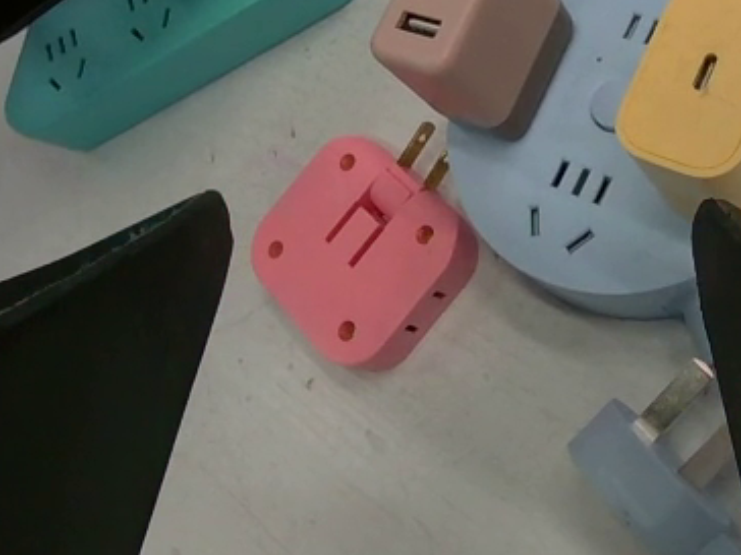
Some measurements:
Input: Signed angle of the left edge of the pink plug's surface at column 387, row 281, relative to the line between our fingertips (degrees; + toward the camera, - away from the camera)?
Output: -23
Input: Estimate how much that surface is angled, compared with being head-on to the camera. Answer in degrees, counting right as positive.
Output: -31
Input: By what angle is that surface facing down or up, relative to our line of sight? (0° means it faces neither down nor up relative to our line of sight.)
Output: Up by 15°.
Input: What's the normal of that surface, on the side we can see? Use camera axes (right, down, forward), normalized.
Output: x=-0.51, y=-0.23, z=-0.83
